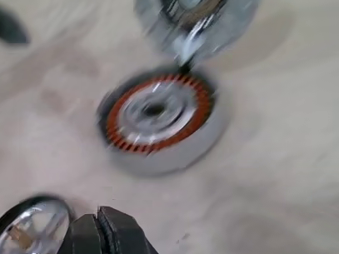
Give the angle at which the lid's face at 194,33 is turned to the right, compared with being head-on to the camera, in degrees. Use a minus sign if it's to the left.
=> -30
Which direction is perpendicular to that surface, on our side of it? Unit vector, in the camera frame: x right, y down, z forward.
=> (-0.55, 0.22, -0.80)
